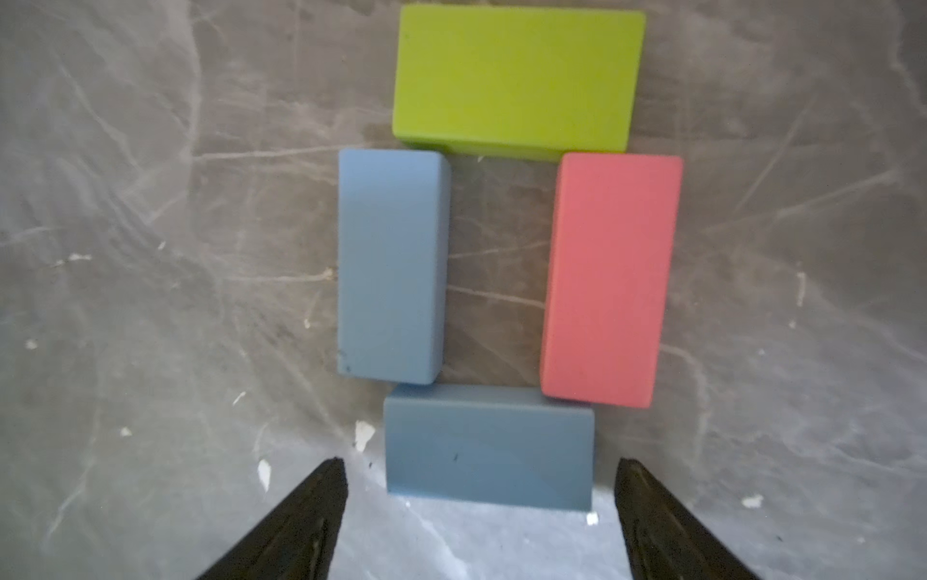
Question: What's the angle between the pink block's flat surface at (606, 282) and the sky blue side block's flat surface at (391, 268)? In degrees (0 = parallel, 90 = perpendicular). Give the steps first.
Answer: Normal (right, down, forward): x=-0.16, y=0.13, z=-0.98
Other normal: x=-0.15, y=0.13, z=-0.98
Result: 0°

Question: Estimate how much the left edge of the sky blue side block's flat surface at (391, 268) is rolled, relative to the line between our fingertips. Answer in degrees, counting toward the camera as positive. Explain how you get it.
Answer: Normal (right, down, forward): x=-0.15, y=0.13, z=-0.98
Line between the fingertips: x=1.00, y=0.01, z=-0.03
Result: -7

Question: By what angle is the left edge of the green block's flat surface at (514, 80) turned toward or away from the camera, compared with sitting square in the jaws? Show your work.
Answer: Normal (right, down, forward): x=-0.17, y=0.13, z=-0.98
Line between the fingertips: x=1.00, y=0.01, z=-0.03
Result: Away by 8°

